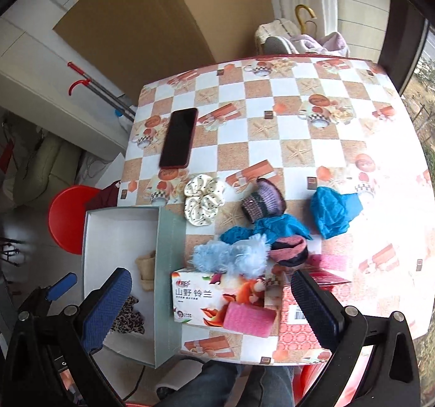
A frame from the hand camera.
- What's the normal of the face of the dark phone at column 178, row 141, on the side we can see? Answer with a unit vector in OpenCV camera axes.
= (-0.28, -0.20, -0.94)
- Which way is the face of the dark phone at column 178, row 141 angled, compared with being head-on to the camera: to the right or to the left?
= Left
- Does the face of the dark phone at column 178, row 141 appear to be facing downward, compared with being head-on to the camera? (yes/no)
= No
